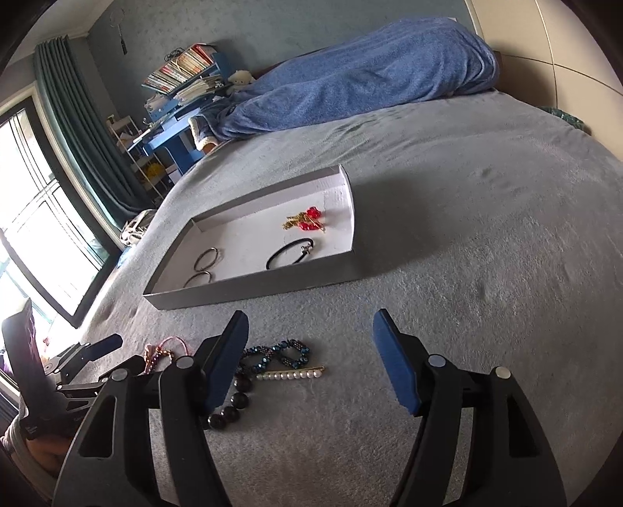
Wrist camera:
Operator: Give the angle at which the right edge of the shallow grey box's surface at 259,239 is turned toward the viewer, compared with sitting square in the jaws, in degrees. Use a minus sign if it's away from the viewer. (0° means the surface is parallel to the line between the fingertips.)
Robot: 21
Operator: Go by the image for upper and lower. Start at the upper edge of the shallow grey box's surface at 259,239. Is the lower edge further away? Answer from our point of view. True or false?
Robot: False
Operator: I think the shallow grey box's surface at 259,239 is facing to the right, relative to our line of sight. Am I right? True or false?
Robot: False
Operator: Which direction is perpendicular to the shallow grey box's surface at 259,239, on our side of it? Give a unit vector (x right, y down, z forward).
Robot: x=-0.34, y=-0.68, z=-0.64
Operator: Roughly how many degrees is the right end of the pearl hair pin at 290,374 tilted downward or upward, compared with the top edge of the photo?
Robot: Up by 3 degrees
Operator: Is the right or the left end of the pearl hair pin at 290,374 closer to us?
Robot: Right
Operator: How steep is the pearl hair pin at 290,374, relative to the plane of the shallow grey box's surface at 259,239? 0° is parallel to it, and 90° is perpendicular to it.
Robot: 0 degrees
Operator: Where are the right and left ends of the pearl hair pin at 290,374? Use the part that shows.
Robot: 325,371 and 255,375
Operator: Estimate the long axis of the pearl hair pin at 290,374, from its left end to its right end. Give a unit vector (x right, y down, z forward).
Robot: x=0.94, y=-0.24, z=-0.25
